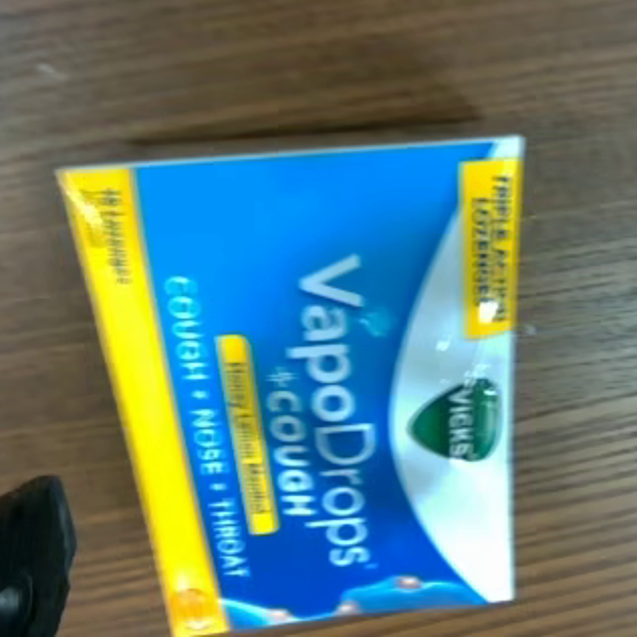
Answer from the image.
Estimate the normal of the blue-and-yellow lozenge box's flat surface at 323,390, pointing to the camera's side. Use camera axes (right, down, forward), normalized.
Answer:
x=-0.03, y=0.41, z=-0.91
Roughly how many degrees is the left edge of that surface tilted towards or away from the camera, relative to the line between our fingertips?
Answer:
Towards the camera by 5°.
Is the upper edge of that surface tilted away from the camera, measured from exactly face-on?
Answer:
No.
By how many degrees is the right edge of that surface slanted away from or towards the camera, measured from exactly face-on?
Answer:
Towards the camera by 1°.
